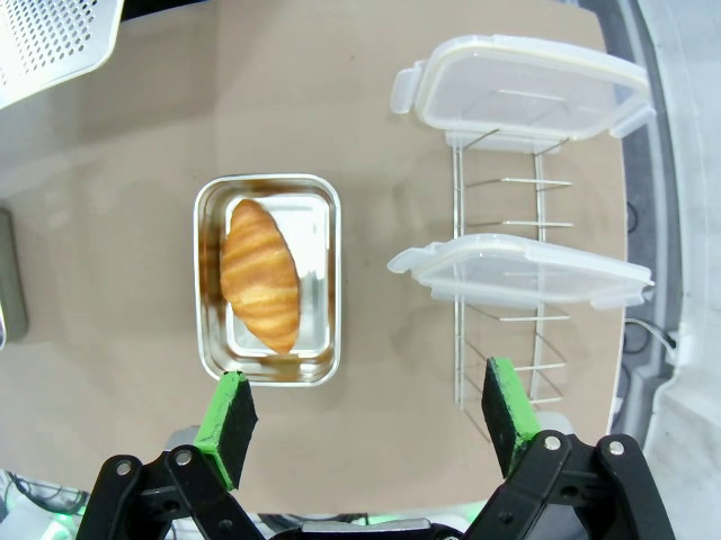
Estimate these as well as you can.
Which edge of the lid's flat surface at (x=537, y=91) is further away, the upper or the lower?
Lower
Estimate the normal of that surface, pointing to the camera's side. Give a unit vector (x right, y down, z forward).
[0.01, 1.00, -0.04]
